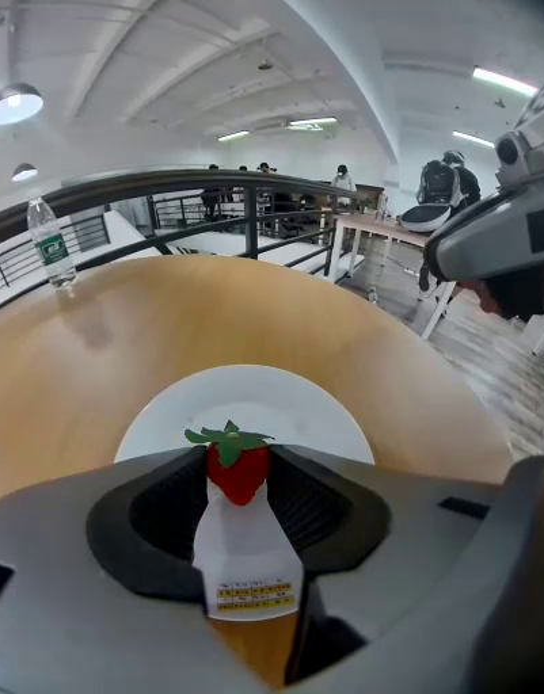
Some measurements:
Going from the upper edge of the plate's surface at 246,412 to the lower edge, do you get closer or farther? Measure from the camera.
Closer.

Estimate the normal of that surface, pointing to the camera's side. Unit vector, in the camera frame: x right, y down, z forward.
x=0.04, y=-0.76, z=-0.64

